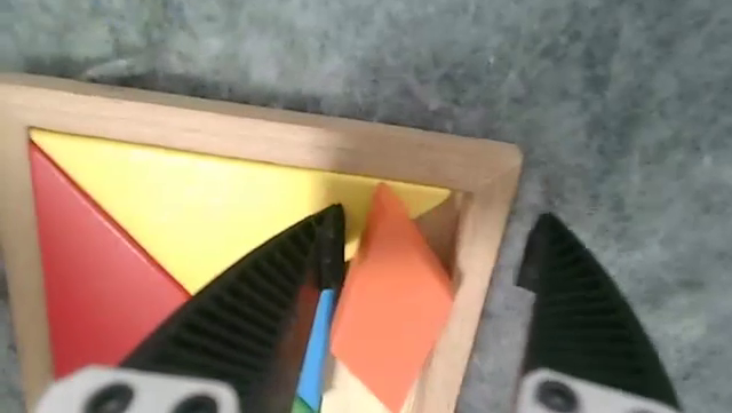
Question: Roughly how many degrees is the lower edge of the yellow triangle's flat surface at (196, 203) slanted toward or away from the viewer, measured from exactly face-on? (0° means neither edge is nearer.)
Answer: 35 degrees away from the viewer

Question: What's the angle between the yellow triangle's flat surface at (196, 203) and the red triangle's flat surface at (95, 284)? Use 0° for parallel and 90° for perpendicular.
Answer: 2 degrees

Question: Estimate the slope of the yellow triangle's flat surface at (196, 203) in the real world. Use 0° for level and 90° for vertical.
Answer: 3 degrees

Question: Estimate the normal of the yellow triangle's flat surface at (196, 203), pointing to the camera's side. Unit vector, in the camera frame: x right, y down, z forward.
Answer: x=-0.05, y=0.55, z=-0.83

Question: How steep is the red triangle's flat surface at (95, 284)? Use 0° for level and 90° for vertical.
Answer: 2 degrees

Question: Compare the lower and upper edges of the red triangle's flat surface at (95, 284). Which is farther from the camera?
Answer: the lower edge

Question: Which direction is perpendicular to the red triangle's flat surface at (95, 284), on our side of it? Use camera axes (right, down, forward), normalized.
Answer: x=-0.03, y=0.54, z=-0.84

